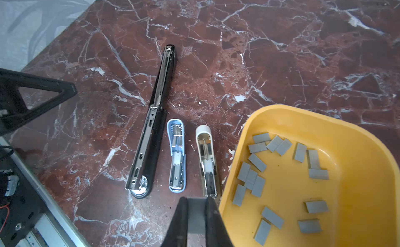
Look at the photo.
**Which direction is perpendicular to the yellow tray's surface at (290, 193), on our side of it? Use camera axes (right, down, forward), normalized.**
x=-0.11, y=-0.35, z=-0.93

